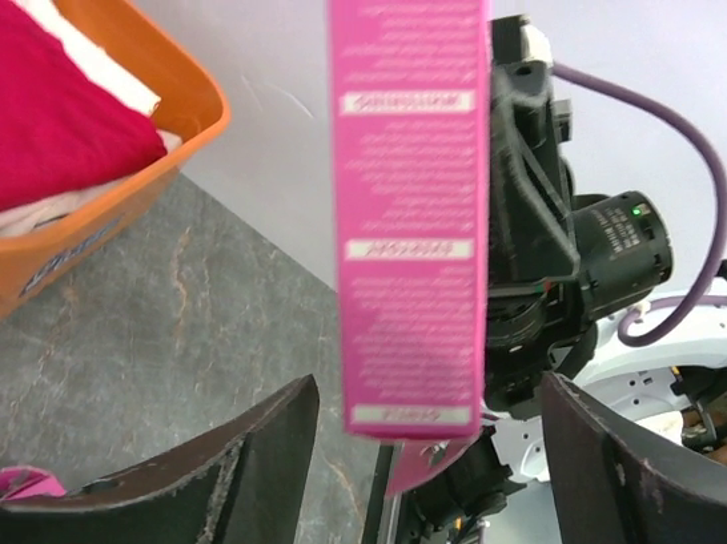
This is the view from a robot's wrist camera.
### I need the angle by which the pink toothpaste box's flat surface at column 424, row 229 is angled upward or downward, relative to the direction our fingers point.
up by 38 degrees

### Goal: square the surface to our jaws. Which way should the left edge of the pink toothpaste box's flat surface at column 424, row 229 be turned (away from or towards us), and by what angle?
turn it towards us by 2 degrees

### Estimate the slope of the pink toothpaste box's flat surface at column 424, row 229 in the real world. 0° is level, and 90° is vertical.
72 degrees

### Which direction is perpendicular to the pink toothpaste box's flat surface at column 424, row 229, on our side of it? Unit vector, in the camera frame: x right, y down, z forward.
x=-0.17, y=0.12, z=-0.98

